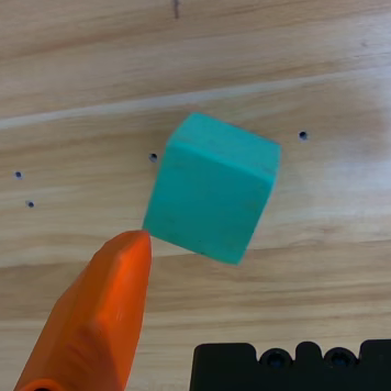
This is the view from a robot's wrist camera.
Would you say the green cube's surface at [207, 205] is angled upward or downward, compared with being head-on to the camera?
down

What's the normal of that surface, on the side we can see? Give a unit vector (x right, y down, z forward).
(-0.21, 0.42, -0.88)

